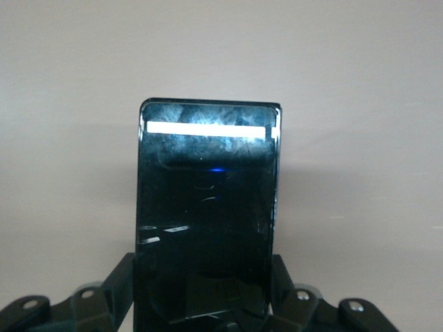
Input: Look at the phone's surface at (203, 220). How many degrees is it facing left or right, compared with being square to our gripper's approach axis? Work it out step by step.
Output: Normal (right, down, forward): [0.00, 0.07, -1.00]
Fingers: [0.00, -0.11, 0.99]
Result: 0 degrees
